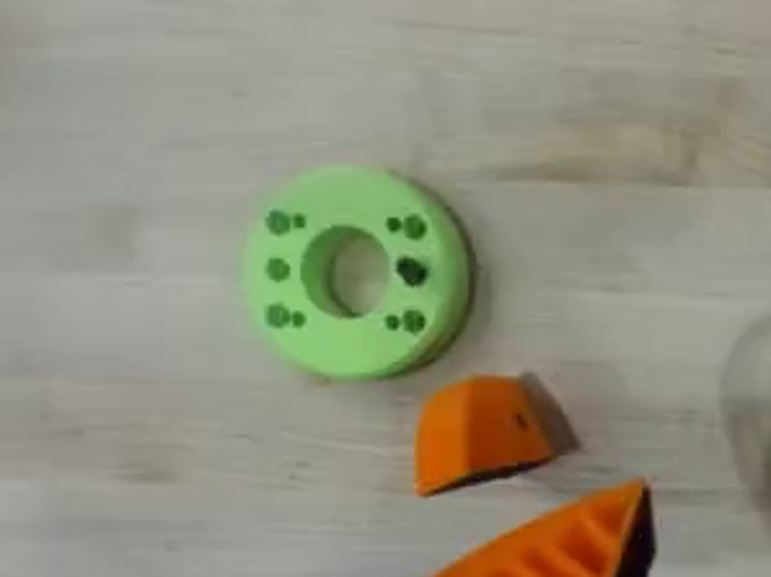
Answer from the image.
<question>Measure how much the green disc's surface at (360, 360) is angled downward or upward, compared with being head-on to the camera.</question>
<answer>Upward by 2°.</answer>
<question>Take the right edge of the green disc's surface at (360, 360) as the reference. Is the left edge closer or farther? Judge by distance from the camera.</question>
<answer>Farther.</answer>
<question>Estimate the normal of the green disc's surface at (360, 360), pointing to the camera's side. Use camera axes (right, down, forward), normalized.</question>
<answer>(-0.46, -0.09, -0.88)</answer>
